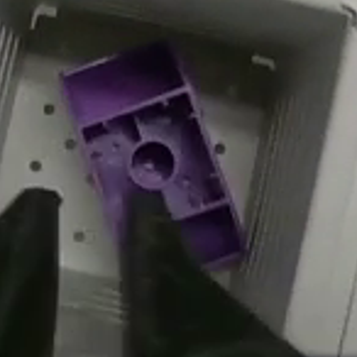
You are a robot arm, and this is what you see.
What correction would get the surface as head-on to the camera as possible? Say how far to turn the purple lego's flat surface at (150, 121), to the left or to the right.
Turn it right by 3°.
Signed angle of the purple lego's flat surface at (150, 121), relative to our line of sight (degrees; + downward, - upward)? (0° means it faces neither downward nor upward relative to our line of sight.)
-11
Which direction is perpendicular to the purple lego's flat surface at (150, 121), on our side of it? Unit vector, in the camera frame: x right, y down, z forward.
(-0.02, -0.14, -0.99)
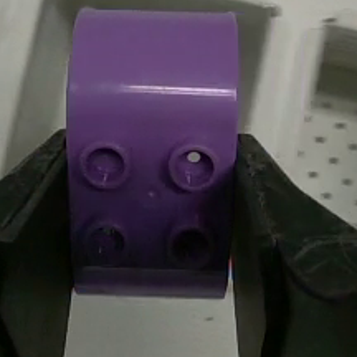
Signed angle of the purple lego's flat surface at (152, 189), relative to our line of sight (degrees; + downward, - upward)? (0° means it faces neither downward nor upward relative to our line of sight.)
27
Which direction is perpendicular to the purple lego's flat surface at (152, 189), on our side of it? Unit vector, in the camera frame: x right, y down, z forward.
(0.02, 0.44, -0.90)
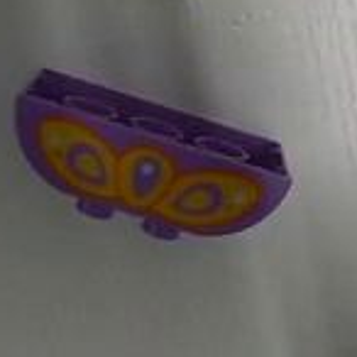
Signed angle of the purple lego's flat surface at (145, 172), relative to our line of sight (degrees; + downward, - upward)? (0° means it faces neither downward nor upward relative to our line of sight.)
16
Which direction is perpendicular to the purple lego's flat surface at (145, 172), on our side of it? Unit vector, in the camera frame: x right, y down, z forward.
(-0.07, 0.28, -0.96)
